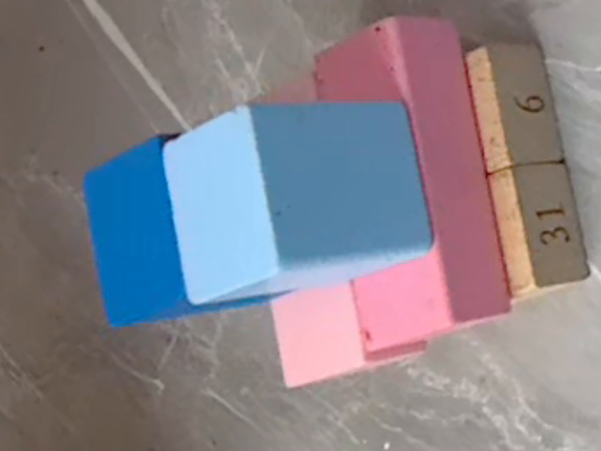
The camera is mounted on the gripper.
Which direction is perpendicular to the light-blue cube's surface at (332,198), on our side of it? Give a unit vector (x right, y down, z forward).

x=0.50, y=-0.23, z=-0.84

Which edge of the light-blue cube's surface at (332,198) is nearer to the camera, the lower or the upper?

lower

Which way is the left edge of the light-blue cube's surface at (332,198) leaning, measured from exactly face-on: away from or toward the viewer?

toward

